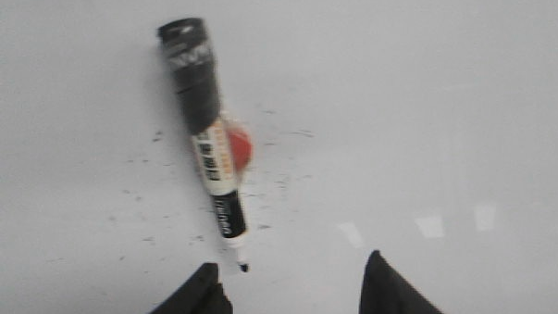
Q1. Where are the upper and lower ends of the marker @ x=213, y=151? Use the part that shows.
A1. x=181, y=19 and x=242, y=272

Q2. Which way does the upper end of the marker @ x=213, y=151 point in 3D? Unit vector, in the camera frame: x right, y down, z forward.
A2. x=-0.13, y=-0.87, z=-0.48

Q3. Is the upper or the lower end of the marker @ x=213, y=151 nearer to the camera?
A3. upper

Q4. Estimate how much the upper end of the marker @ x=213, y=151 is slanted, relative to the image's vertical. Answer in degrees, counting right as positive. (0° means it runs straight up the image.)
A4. -14

